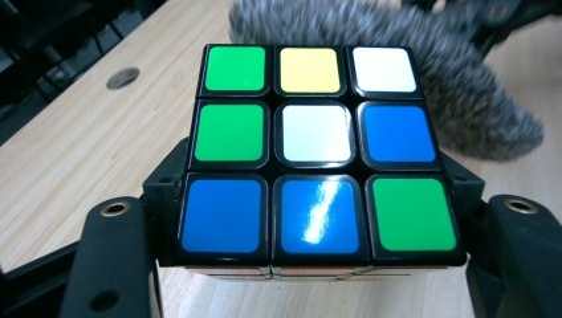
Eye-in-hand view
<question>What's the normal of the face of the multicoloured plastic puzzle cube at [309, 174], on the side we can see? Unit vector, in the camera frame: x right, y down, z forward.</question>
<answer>[-0.01, -0.42, -0.91]</answer>
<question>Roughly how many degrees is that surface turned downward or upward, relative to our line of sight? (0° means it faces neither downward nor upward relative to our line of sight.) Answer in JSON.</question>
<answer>{"direction": "up", "degrees": 22}</answer>
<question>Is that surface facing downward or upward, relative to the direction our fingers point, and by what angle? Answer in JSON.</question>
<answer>{"direction": "up", "degrees": 43}</answer>
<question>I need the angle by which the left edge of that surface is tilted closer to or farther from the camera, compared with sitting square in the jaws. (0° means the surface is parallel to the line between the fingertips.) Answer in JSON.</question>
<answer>{"direction": "farther", "degrees": 1}</answer>
